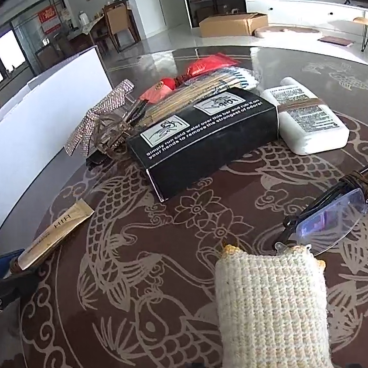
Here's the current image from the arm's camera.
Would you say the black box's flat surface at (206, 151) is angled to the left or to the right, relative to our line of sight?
Right
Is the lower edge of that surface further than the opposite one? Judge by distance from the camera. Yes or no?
Yes
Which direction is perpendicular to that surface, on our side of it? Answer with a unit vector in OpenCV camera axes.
(0.42, 0.48, -0.77)
